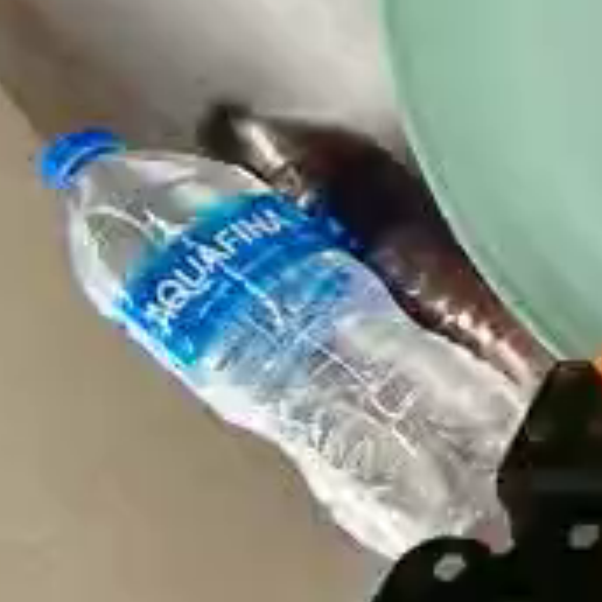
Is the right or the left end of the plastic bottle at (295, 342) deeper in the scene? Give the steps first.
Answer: Ends: left (62, 137); right (498, 518)
Axis, right to left (right, down, forward): [-0.67, -0.66, 0.35]
Result: left
